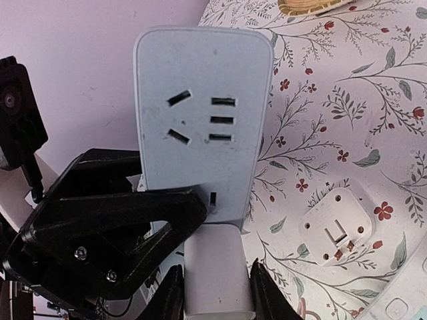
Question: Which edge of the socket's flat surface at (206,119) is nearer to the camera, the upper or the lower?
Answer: The upper edge

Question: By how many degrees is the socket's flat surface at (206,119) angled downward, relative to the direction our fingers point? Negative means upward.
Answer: 6

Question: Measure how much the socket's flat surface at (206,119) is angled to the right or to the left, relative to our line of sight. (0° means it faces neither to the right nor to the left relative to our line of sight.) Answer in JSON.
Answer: {"direction": "right", "degrees": 1}

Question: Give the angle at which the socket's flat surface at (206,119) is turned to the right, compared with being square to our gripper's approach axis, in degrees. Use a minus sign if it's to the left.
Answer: 3

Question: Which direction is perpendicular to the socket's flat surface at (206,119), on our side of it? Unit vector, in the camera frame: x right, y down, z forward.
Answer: x=0.05, y=0.52, z=-0.85

